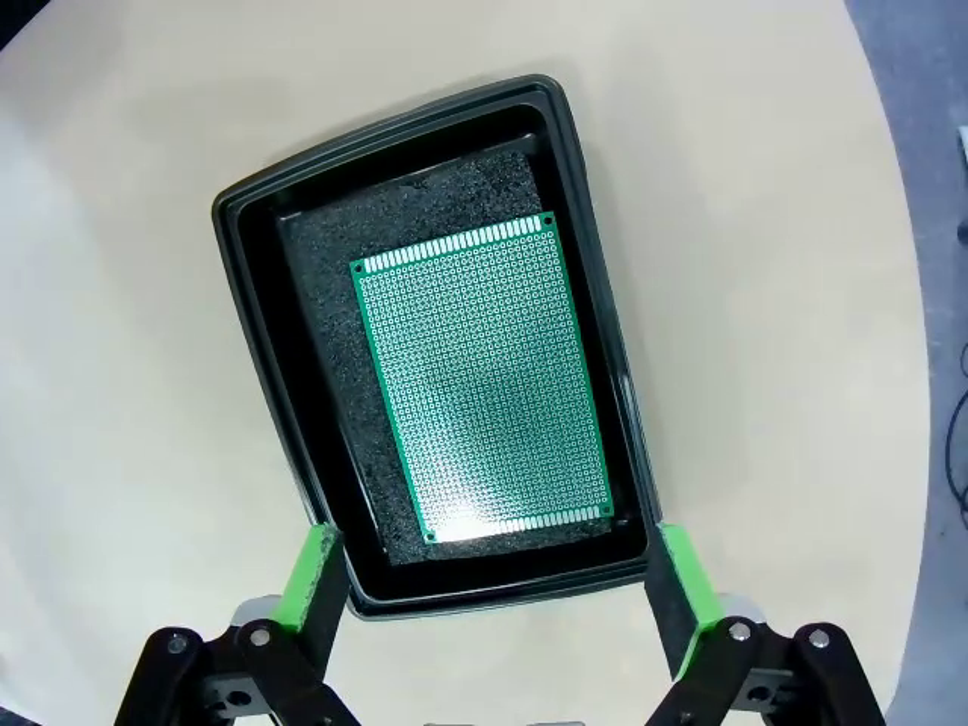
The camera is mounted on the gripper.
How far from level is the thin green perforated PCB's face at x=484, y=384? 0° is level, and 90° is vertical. 1 degree
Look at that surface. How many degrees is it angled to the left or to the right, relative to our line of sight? left by 10 degrees
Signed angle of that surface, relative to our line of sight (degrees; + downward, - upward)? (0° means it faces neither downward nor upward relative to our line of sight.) 14
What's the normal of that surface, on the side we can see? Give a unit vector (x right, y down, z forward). (-0.16, 0.21, -0.96)
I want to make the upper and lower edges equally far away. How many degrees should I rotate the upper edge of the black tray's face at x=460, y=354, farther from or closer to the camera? turn it farther from the camera by 11 degrees
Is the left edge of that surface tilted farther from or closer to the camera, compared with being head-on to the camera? farther
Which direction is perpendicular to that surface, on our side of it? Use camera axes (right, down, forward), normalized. (-0.16, 0.21, -0.96)
